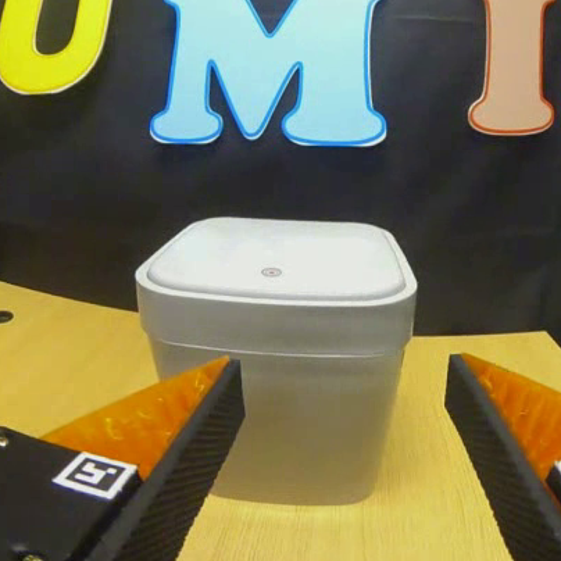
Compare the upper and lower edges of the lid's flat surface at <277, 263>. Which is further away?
the upper edge
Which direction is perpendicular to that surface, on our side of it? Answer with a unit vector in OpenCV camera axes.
x=0.00, y=-0.91, z=-0.42
